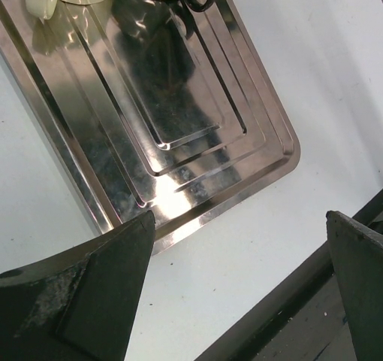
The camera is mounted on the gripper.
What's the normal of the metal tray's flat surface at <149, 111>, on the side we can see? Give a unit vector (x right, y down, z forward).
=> x=0.37, y=-0.19, z=-0.91
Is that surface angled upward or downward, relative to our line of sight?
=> Up
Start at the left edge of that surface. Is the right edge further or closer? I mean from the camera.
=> Further
